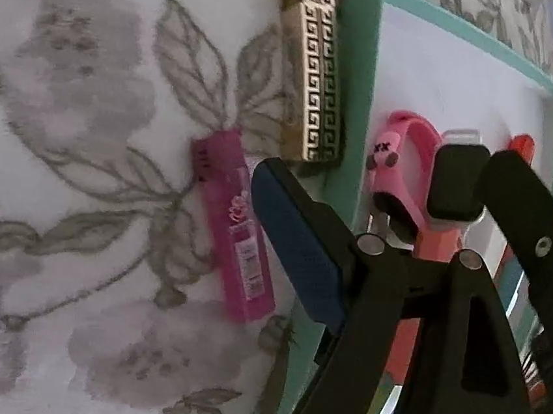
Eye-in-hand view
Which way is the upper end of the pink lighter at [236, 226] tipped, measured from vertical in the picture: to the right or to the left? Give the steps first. Ends: upper [214, 132]; lower [254, 320]
Result: to the left
